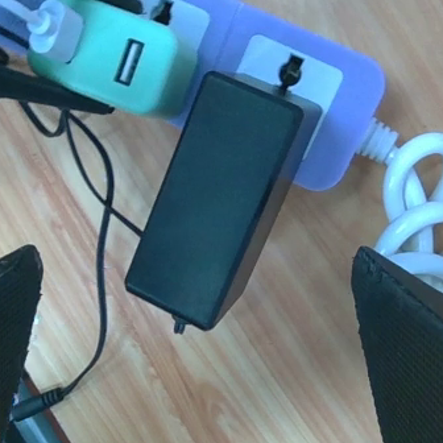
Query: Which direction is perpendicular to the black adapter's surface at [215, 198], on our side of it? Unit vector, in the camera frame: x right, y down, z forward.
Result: x=-0.23, y=0.16, z=-0.96
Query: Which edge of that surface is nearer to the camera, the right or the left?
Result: The right edge.
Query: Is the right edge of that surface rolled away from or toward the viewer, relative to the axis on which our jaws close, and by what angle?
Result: 13 deg toward the viewer.
